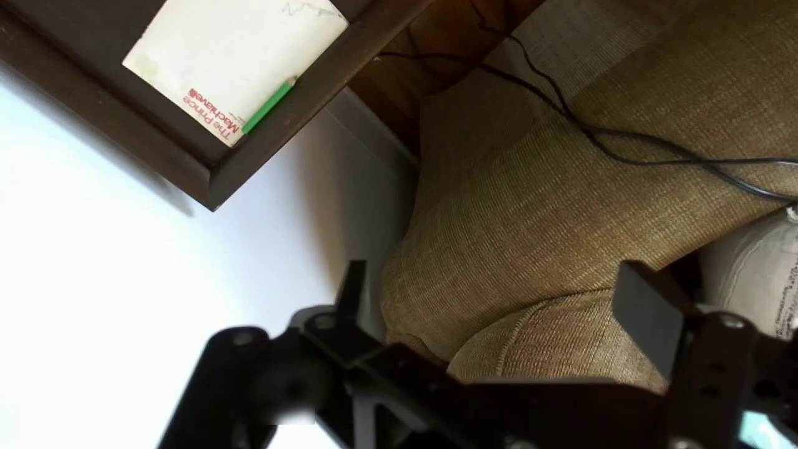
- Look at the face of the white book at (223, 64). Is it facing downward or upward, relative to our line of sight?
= Downward
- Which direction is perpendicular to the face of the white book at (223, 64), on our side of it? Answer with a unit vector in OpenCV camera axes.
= (-0.05, 0.60, -0.80)
